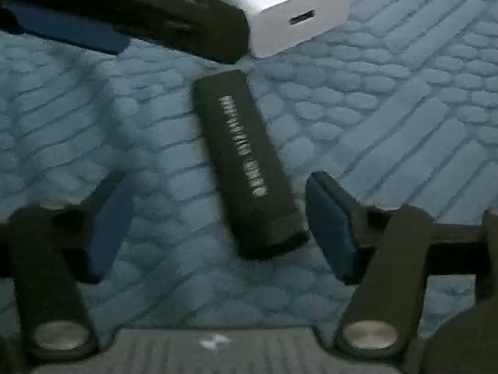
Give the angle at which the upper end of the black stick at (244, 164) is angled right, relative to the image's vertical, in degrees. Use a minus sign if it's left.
-20
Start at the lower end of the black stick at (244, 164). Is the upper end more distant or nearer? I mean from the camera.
more distant
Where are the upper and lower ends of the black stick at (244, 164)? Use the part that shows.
(211, 72) and (278, 256)
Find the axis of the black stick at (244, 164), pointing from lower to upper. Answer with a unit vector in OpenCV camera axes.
[-0.29, -0.82, 0.50]
